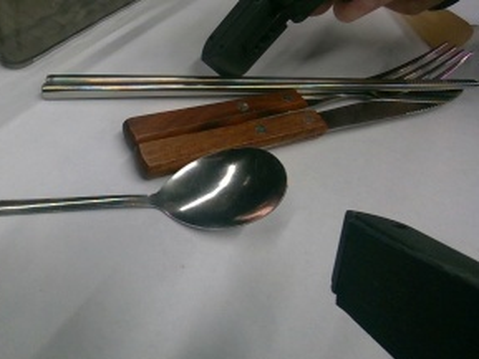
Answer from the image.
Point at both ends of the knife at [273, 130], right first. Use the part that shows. [461, 94] and [136, 156]
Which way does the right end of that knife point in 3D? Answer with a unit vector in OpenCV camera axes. [0.82, -0.19, 0.54]
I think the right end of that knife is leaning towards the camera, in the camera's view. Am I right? No
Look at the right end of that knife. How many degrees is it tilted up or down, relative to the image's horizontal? 11 degrees up
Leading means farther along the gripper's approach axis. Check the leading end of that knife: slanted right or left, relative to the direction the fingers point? Right
